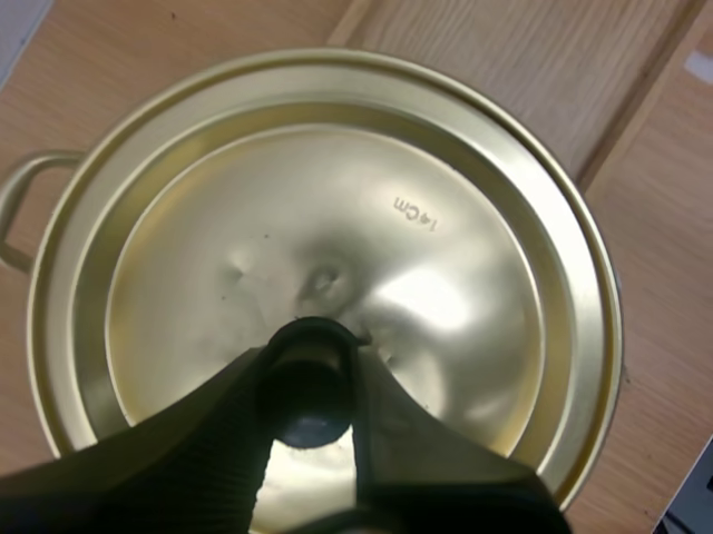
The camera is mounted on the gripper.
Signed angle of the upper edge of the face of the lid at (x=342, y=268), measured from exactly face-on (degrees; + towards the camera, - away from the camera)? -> 8
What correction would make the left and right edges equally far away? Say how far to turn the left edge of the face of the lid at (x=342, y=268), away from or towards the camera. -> turn it 4° towards the camera
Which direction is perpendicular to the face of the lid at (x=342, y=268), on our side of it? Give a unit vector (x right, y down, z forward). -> (-0.04, 0.13, -0.99)
